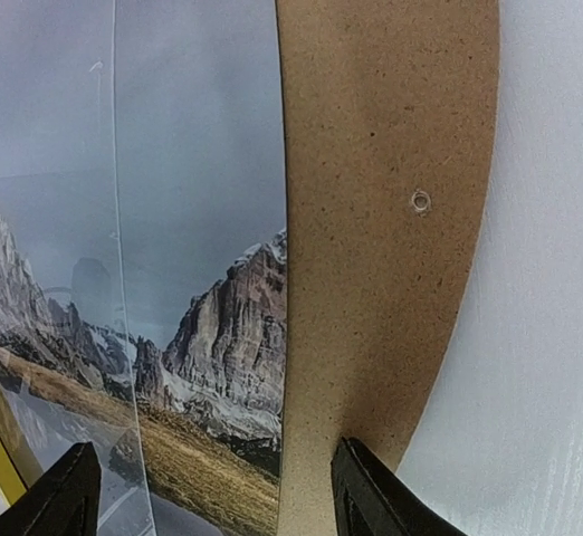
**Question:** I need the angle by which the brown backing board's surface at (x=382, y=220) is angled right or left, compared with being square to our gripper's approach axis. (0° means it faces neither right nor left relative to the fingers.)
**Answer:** Left by 35°.

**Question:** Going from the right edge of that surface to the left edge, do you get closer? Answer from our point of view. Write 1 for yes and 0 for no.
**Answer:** 0

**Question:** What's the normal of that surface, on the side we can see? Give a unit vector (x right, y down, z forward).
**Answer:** [-0.39, 0.16, -0.91]

